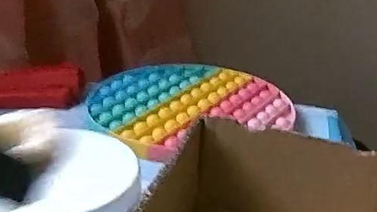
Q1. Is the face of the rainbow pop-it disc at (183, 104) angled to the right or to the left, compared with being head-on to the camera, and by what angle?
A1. Right by 5 degrees

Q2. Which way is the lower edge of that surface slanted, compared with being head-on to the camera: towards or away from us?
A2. Towards

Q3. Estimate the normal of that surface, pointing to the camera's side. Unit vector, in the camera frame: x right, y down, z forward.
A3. x=0.04, y=-0.91, z=-0.41

